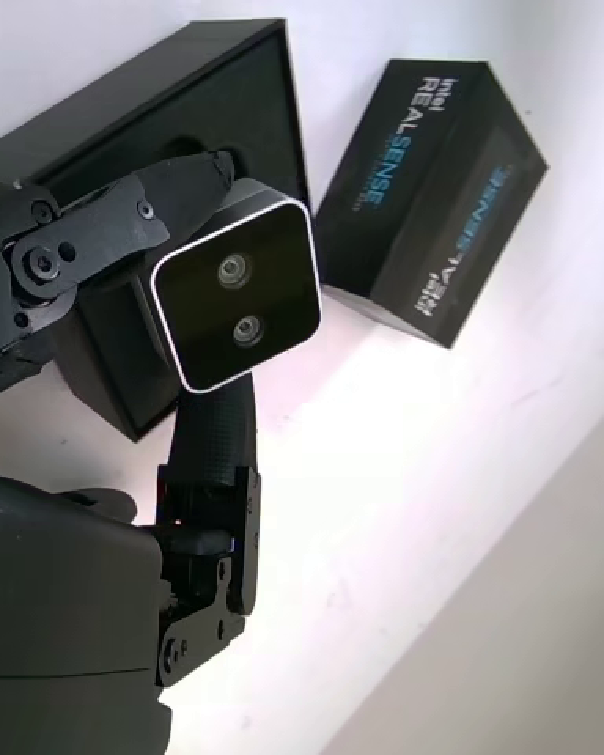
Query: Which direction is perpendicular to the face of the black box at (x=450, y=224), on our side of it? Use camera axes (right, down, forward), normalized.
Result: (0.74, 0.39, -0.54)
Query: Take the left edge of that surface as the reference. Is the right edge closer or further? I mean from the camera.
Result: further
